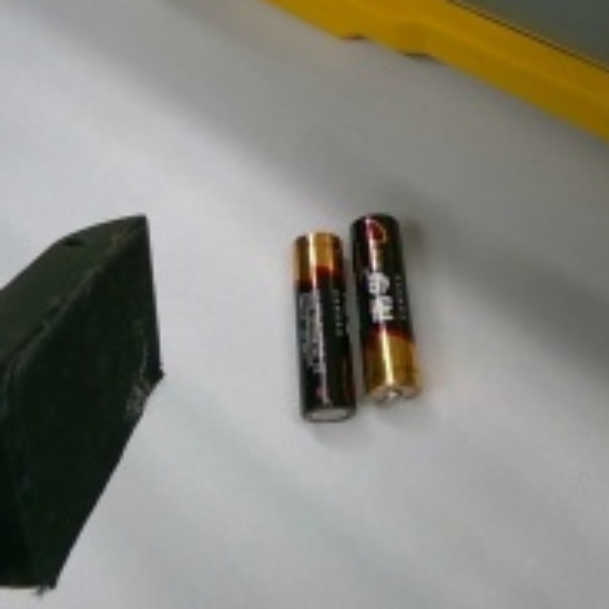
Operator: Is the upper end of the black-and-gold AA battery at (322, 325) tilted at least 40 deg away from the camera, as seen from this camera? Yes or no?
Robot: No.
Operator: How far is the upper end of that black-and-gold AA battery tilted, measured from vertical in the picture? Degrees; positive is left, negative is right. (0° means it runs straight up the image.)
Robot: 3
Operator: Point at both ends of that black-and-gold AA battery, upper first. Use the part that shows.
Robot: (317, 234) and (328, 419)
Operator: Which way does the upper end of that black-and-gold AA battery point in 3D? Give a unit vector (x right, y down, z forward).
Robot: [-0.05, -0.94, 0.34]
